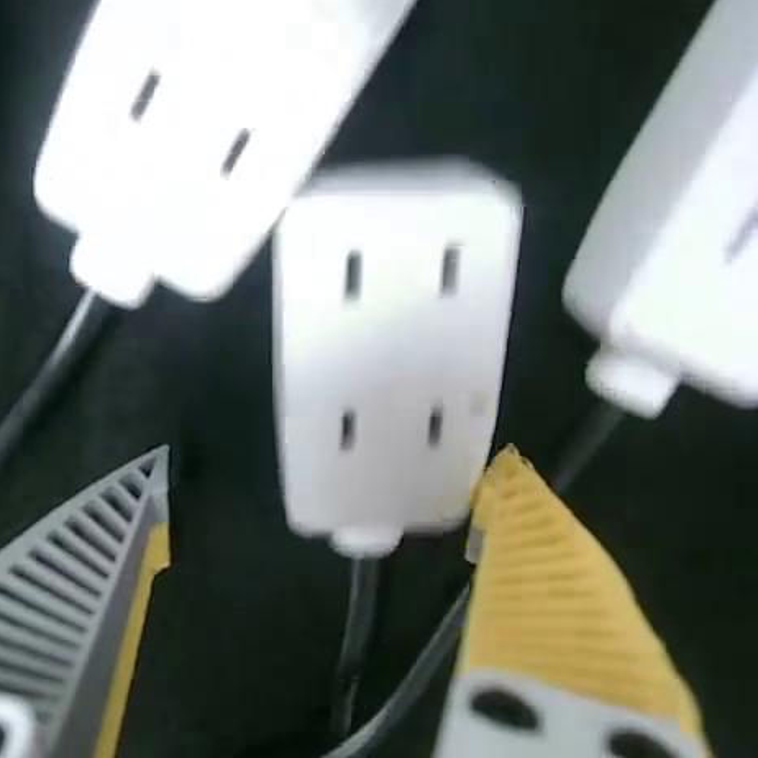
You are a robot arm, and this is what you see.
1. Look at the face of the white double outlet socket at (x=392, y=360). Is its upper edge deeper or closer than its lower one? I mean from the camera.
Closer
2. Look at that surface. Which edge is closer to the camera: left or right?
Left
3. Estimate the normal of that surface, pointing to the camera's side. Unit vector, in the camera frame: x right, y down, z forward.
(0.22, 0.42, -0.88)
